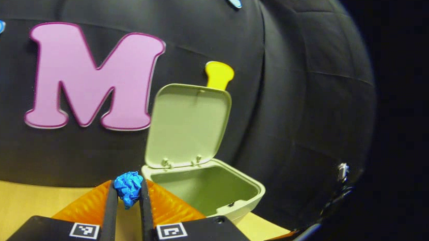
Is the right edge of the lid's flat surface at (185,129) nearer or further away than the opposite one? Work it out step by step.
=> Normal (right, down, forward): x=0.67, y=0.28, z=-0.69
Result: Further away
